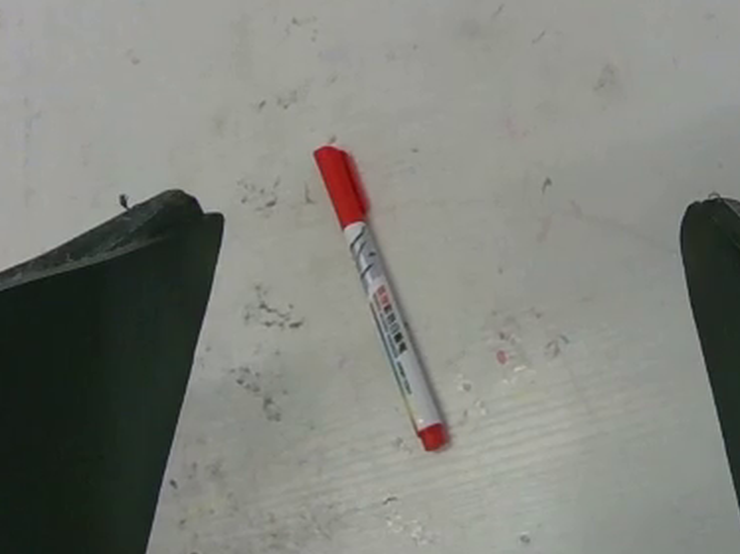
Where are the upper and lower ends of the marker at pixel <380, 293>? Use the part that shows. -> <328, 145> and <436, 450>
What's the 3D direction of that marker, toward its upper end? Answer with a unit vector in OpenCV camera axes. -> x=-0.32, y=-0.88, z=0.36
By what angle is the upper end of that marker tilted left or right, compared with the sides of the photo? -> 19 degrees left
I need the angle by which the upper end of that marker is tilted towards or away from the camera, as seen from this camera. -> 21 degrees away
